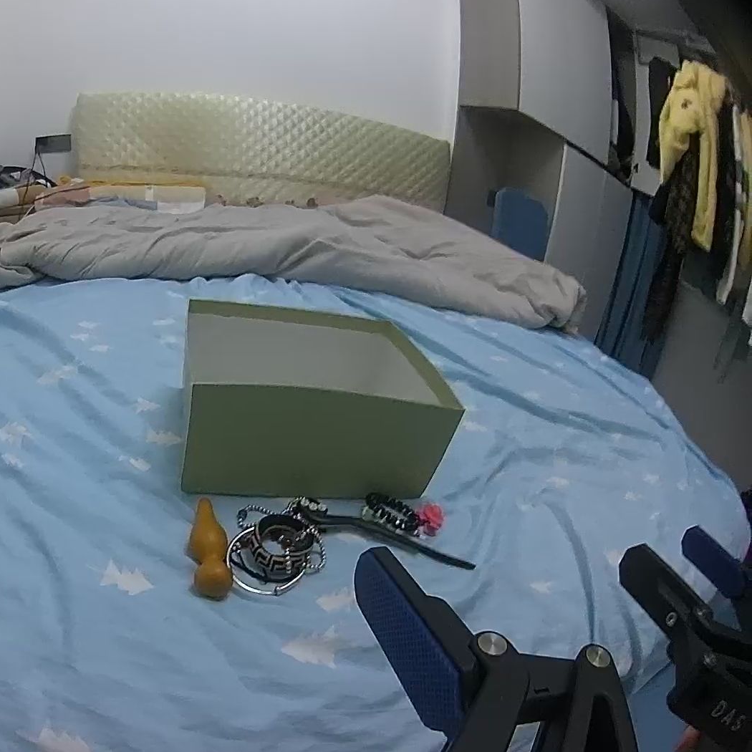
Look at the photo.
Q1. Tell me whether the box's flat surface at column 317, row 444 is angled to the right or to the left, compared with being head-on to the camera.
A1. to the right

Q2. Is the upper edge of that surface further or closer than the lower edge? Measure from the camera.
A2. closer

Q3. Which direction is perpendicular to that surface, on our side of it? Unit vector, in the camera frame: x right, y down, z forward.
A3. [0.36, 0.46, -0.81]

